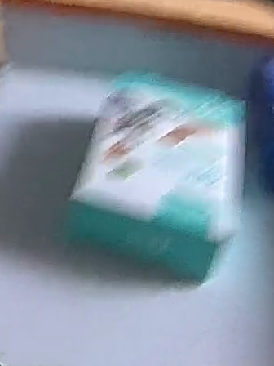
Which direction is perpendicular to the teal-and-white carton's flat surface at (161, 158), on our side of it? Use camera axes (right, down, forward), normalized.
(0.20, -0.72, -0.67)
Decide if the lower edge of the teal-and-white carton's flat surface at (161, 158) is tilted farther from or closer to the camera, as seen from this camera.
closer to the camera
